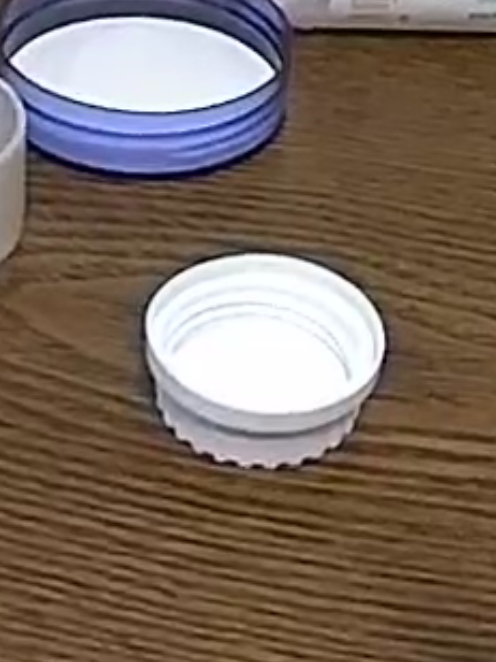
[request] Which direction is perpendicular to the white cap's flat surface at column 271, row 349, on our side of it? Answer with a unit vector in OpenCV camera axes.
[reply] (0.09, -0.73, -0.68)
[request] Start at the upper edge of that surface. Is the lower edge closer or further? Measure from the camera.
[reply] closer
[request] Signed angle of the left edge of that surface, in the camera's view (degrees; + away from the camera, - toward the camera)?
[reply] -8
